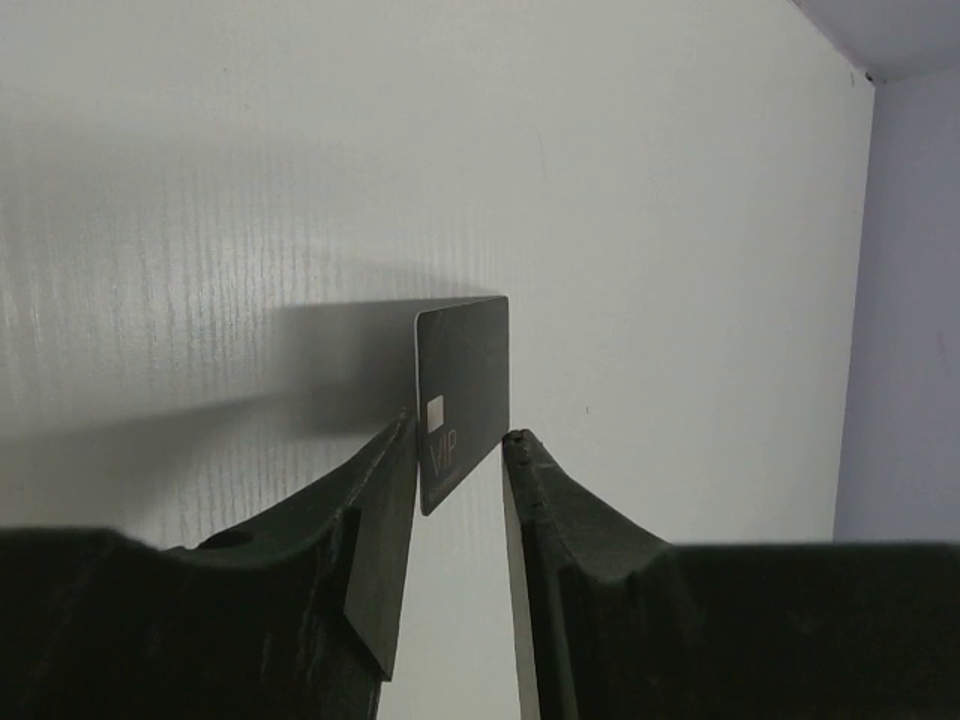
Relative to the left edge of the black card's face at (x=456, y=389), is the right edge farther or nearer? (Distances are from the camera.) farther
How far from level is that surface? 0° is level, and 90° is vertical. 25 degrees
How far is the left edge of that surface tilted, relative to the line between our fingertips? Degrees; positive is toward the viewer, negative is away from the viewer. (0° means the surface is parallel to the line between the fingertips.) 71
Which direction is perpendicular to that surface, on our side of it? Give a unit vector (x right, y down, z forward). [0.94, 0.02, -0.34]
